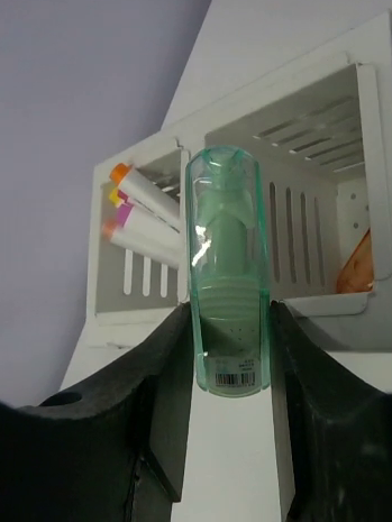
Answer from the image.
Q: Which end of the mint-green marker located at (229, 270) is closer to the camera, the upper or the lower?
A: upper
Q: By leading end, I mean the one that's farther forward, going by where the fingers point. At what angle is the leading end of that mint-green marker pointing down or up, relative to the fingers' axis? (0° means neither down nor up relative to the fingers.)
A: up by 47°
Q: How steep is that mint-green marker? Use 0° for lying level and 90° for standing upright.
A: 17°
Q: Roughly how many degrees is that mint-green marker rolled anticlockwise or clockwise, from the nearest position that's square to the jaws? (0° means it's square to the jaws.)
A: anticlockwise by 7°
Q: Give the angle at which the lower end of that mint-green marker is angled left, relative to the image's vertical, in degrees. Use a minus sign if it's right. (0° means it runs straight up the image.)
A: -6
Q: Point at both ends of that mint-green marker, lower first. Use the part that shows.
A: (243, 396) and (216, 146)
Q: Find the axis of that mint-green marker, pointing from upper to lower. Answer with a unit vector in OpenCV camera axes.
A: (0.11, 0.99, 0.12)
